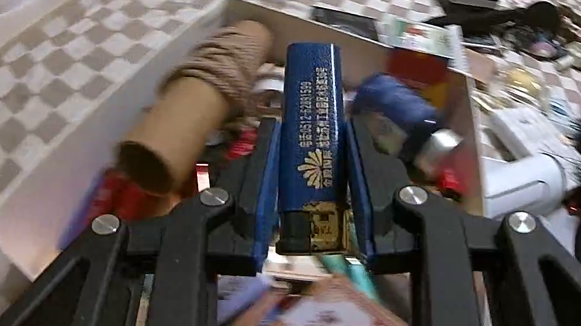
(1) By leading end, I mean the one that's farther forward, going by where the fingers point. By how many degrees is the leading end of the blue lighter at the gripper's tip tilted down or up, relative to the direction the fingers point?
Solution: 37° up
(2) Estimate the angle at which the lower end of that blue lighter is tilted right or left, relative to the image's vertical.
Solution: 1° left
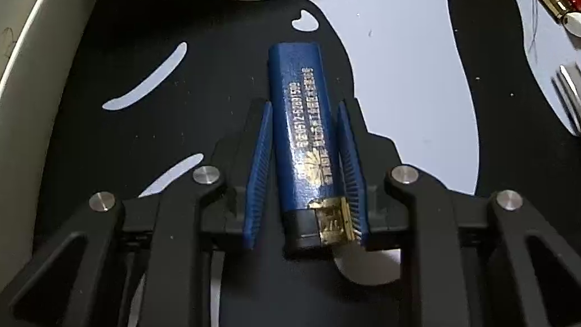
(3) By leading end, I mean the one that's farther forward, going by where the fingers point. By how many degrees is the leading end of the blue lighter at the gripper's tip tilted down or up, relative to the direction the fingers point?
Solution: 37° up
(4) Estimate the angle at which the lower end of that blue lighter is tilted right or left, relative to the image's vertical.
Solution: 8° right
